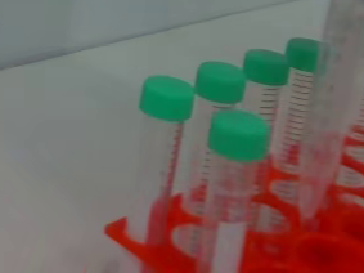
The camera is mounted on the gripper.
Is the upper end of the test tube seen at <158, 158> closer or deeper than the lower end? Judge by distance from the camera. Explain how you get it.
Ends: upper <170, 76>; lower <144, 243>
Axis, lower to upper (right, down, forward): x=0.16, y=-0.88, z=-0.45
Result: closer

